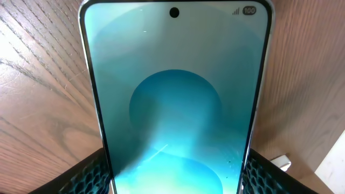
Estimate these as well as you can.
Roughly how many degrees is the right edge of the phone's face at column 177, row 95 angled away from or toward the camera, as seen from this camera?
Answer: toward by 2°
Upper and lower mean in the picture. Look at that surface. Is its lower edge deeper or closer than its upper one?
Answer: deeper
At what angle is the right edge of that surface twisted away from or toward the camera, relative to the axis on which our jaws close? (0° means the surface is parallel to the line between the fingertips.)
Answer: toward by 2°
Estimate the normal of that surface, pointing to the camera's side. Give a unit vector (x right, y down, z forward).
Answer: [-0.05, 0.38, -0.92]
